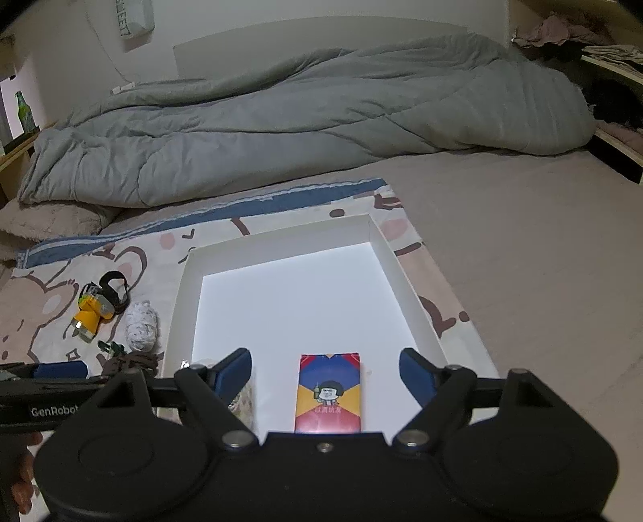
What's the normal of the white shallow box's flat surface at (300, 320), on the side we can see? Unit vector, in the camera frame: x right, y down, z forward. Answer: [-0.11, -0.74, -0.66]
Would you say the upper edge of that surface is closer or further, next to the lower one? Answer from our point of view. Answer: further
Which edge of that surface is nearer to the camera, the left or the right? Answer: the right edge
